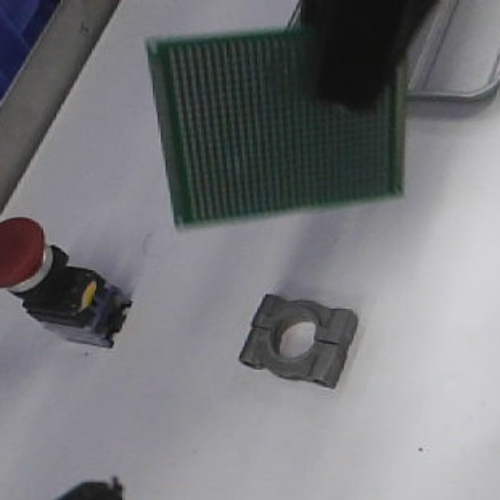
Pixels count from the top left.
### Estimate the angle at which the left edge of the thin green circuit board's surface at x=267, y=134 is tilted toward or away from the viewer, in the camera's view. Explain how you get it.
Normal (right, down, forward): (0.07, 0.47, -0.88)
Result: 5° toward

